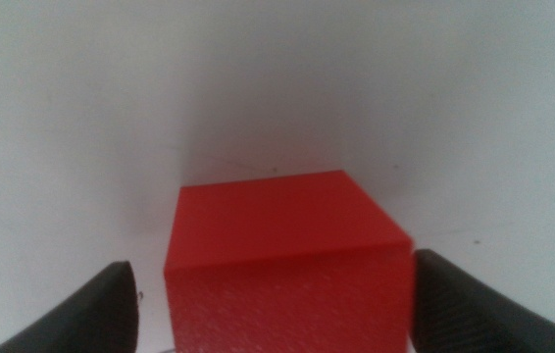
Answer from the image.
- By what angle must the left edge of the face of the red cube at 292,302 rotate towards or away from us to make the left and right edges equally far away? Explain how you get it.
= Normal (right, down, forward): (0.16, 0.24, -0.96)
Result: turn it away from us by 12°
